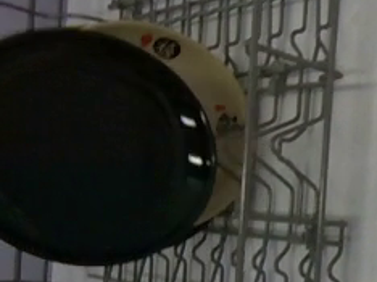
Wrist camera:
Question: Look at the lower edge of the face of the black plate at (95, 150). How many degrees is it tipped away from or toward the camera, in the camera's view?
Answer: away by 6 degrees

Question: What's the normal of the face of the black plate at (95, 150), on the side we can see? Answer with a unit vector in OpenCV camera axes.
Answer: (0.05, 0.08, -1.00)

